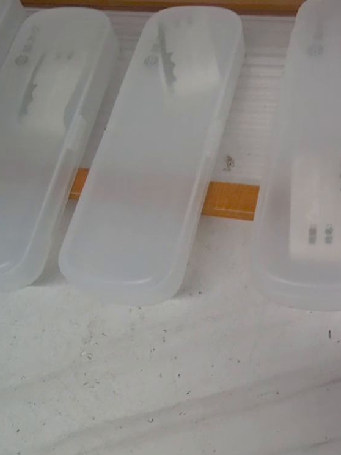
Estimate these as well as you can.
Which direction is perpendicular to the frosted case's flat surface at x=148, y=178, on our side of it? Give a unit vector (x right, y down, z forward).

x=-0.30, y=-0.61, z=-0.73

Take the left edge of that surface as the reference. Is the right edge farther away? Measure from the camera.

No.

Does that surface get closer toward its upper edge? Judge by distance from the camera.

No.

